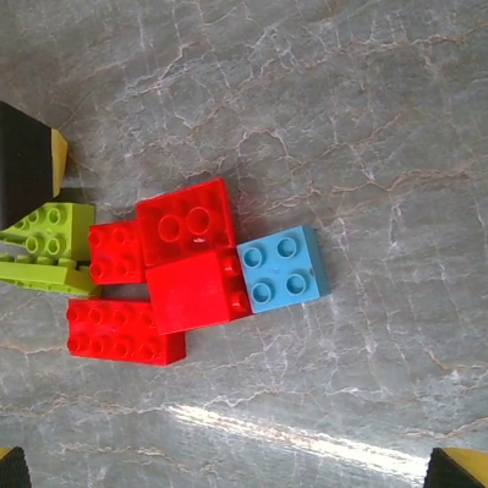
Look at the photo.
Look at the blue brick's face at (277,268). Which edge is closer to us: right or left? right
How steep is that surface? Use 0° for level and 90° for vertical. 1°
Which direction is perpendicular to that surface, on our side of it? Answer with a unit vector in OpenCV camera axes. [-0.38, -0.04, -0.92]
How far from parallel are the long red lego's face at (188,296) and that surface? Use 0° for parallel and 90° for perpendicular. 1°
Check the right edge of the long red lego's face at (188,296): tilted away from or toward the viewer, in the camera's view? toward
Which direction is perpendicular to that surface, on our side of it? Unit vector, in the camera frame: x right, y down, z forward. [-0.39, -0.02, -0.92]
